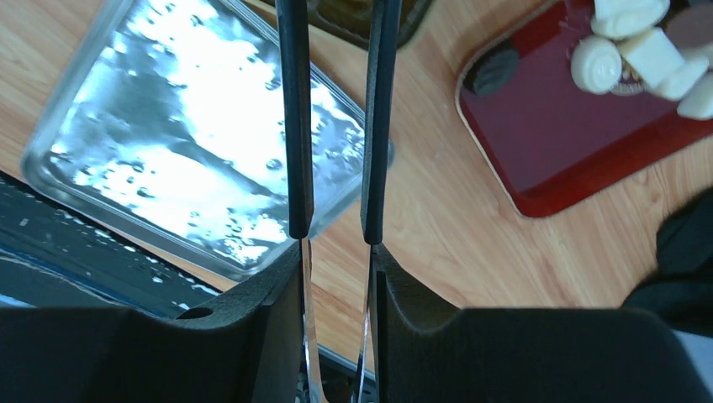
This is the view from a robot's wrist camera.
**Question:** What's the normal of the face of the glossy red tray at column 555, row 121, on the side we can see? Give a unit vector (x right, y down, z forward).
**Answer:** [0.12, 0.64, -0.76]

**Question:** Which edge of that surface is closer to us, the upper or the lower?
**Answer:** Upper.

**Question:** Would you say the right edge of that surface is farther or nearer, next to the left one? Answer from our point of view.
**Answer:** Farther.

